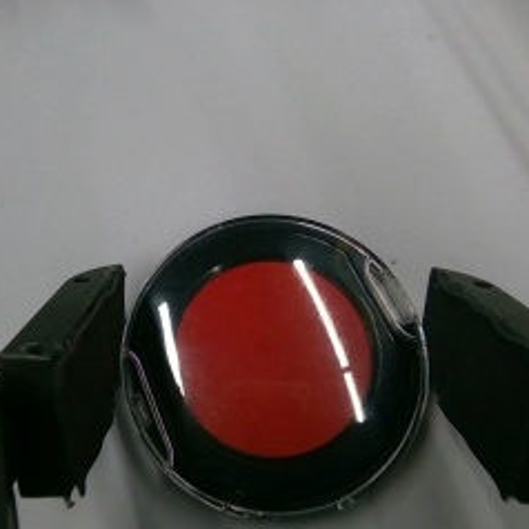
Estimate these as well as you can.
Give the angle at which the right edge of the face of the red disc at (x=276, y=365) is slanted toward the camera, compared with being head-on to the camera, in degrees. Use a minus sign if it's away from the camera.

-4

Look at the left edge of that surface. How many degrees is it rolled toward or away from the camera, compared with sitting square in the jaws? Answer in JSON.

{"direction": "away", "degrees": 2}

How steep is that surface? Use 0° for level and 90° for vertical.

1°

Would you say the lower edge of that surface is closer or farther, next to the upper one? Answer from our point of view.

Closer

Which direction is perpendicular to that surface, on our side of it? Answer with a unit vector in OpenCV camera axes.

[0.05, -0.35, -0.94]

